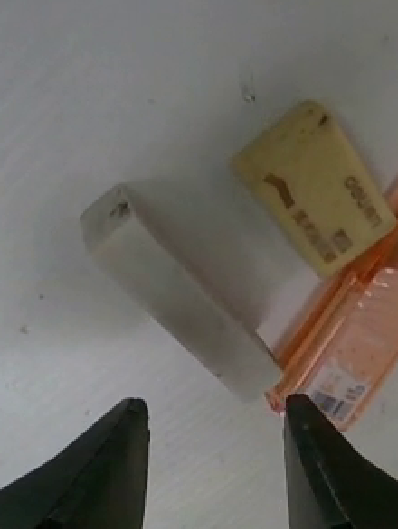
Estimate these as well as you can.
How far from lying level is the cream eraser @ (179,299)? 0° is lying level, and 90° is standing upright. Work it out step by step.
Ends: lower (267,389); upper (88,207)
Axis, upper to lower (right, down, forward): x=0.59, y=0.65, z=0.49
Up: x=0.23, y=0.44, z=-0.87
Result: 0°

